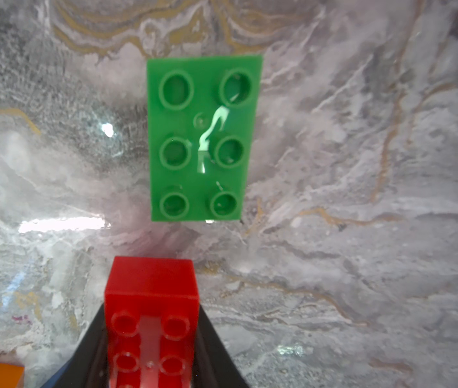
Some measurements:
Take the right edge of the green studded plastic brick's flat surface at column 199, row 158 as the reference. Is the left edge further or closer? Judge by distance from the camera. Closer
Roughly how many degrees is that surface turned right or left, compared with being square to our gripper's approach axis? Left by 2 deg
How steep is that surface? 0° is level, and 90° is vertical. 3 deg
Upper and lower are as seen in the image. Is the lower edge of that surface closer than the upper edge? Nope
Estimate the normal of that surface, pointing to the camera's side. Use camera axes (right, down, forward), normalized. [0.28, 0.38, -0.88]
